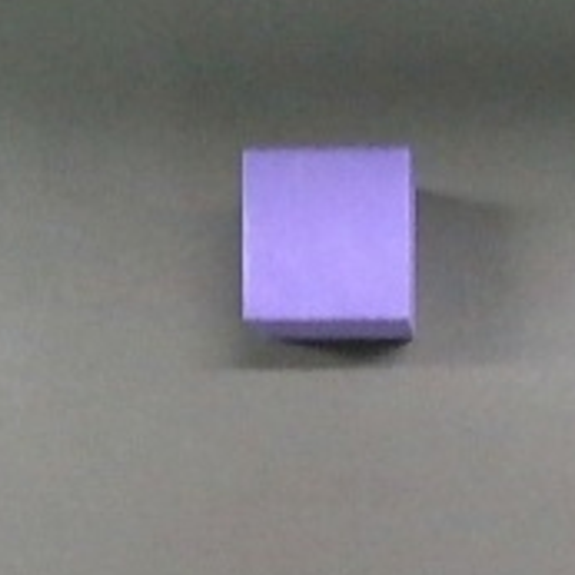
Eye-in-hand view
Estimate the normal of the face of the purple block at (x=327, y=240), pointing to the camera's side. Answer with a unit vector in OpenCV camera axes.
x=-0.12, y=-0.13, z=-0.98
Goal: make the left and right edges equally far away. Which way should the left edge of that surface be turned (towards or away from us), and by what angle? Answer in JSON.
{"turn": "towards", "degrees": 5}
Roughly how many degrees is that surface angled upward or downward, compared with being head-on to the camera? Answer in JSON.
{"direction": "up", "degrees": 10}
